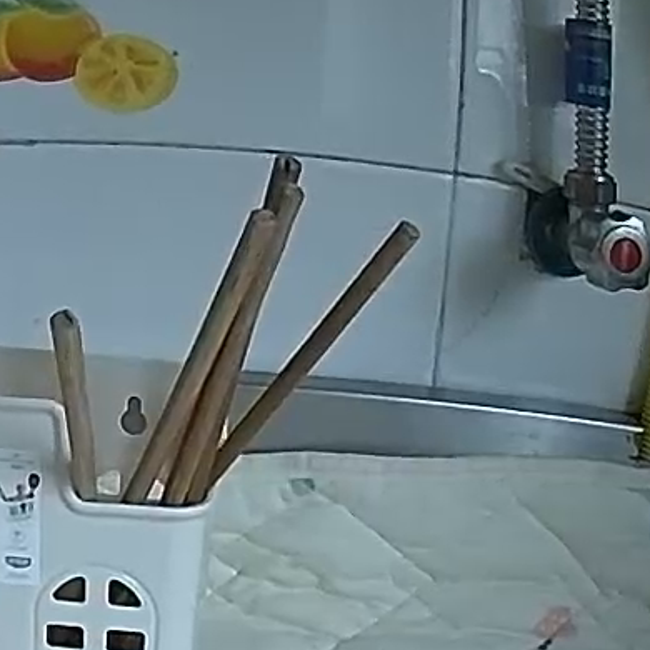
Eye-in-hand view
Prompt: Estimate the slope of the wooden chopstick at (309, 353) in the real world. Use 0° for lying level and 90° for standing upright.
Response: 56 degrees

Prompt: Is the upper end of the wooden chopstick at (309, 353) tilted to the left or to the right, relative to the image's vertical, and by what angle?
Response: right by 39 degrees

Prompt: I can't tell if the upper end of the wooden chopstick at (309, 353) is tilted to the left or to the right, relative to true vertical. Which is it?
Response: right

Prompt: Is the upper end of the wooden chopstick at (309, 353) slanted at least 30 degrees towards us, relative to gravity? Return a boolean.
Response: false

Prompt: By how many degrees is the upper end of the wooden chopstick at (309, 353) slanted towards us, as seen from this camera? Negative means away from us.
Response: 27

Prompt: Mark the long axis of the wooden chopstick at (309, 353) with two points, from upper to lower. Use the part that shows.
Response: (414, 225) and (204, 482)

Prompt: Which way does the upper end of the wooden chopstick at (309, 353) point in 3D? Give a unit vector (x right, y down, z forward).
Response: x=0.57, y=-0.71, z=-0.42

